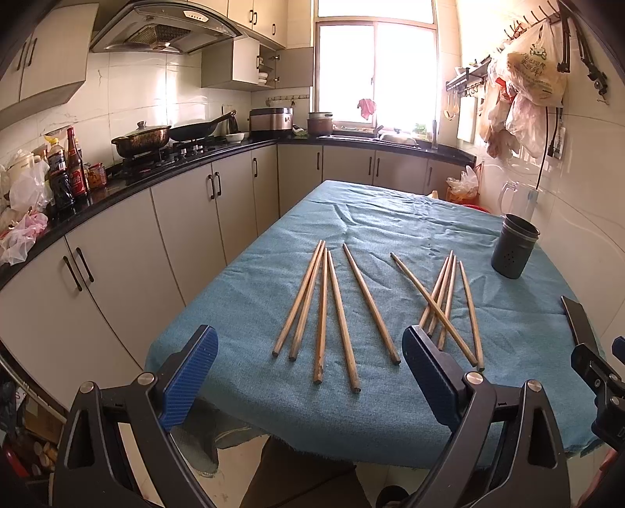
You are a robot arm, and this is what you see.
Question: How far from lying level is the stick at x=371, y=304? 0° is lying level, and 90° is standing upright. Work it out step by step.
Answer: Ends: lower x=397, y=364; upper x=343, y=243
Axis, upper to lower (right, down, forward): [0.12, 0.51, -0.85]
Up: [0.04, -0.85, -0.53]
Result: 1°

